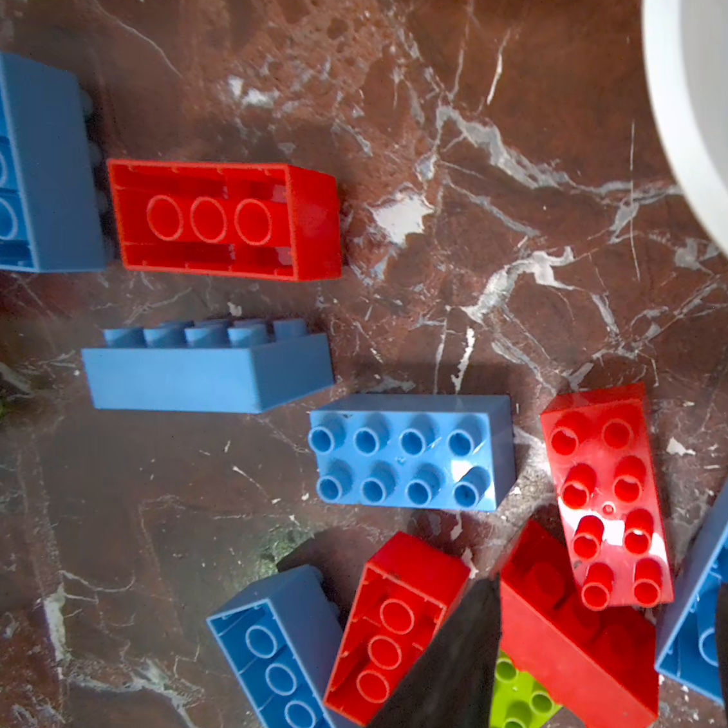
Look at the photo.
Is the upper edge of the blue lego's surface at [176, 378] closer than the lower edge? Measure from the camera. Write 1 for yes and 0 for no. 1
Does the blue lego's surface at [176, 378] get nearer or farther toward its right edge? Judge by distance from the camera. nearer
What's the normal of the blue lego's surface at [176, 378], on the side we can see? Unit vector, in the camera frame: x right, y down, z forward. [-0.60, 0.22, -0.77]
